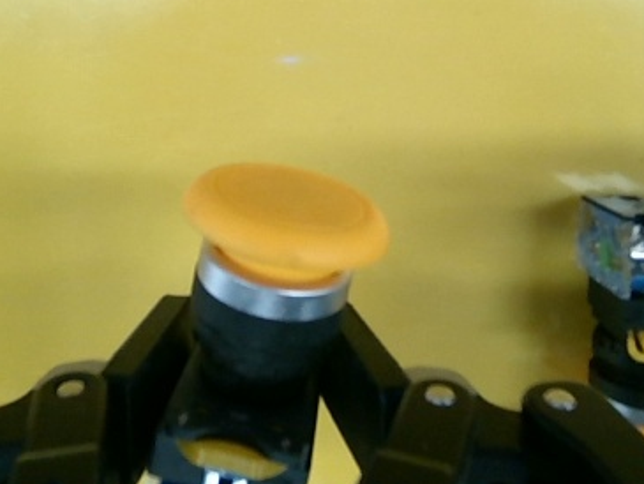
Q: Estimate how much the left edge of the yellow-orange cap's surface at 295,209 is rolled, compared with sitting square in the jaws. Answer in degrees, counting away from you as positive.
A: -12
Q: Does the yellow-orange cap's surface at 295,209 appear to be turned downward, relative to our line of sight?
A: No.
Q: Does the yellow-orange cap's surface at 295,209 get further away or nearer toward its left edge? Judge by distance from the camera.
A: Nearer.
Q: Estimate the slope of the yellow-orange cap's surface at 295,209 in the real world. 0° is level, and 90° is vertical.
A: 79 degrees.
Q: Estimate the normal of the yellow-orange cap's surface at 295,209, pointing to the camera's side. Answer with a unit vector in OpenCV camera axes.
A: (0.20, -0.87, -0.45)
